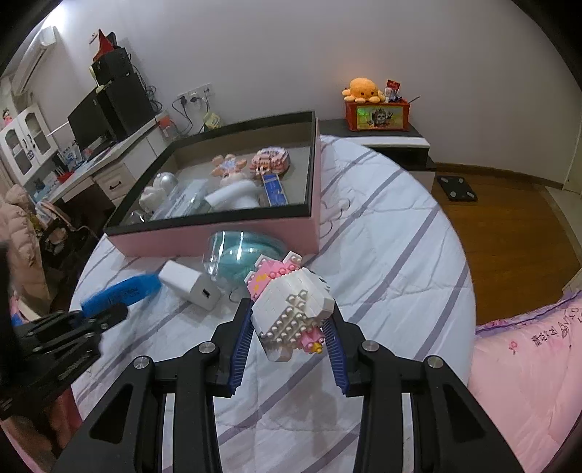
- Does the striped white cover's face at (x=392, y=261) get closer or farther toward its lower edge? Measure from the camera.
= Closer
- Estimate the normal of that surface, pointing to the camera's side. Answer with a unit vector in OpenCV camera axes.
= (-0.18, -0.65, -0.74)
